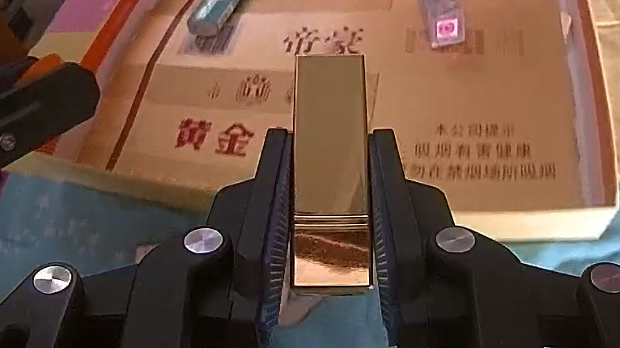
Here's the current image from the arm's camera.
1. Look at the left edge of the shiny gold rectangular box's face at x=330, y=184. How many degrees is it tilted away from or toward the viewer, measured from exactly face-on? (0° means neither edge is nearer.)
Away by 7 degrees.
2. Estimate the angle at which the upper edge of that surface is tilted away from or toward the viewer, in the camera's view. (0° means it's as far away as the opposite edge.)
Away by 13 degrees.
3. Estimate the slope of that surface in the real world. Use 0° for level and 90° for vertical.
15 degrees.
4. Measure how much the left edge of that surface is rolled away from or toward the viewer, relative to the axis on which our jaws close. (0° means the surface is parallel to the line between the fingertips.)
Away by 7 degrees.
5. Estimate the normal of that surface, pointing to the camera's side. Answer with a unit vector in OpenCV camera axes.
[-0.16, -0.24, -0.96]
